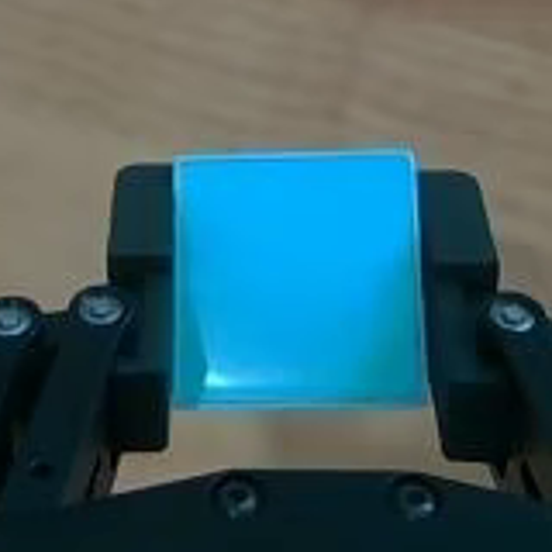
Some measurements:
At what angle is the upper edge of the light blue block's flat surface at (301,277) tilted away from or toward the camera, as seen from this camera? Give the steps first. Normal (right, down, forward): x=-0.07, y=-0.14, z=-0.99
Result: Away by 8°.
